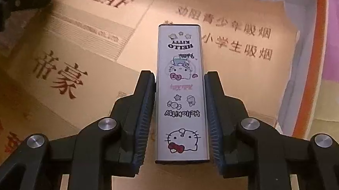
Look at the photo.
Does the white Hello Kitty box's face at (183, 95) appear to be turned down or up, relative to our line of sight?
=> Up.
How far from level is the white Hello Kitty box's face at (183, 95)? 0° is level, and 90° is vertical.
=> 1 degree.
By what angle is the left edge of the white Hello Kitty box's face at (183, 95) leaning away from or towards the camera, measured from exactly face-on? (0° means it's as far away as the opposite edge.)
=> Away by 5 degrees.
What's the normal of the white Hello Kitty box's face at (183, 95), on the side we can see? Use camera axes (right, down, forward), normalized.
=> (-0.13, -0.25, -0.96)
